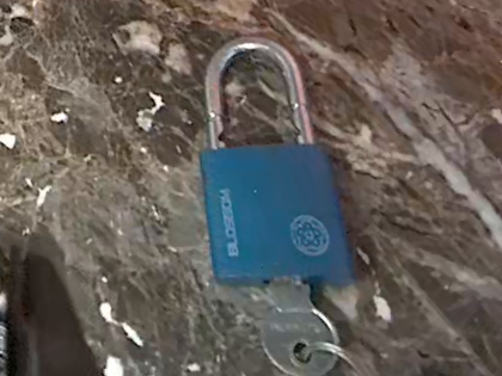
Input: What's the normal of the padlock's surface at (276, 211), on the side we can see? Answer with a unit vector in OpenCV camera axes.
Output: [-0.01, -0.27, -0.96]
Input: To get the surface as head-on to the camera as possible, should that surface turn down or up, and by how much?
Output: Turn it 15 degrees down.
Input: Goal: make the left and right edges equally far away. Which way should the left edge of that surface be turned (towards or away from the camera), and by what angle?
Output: Turn it 1 degree away from the camera.
